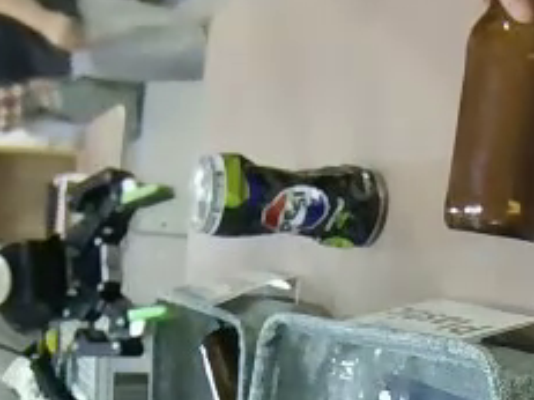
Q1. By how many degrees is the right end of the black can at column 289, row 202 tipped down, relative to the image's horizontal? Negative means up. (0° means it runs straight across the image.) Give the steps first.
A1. Ends: right column 386, row 211; left column 192, row 195
Result: 5

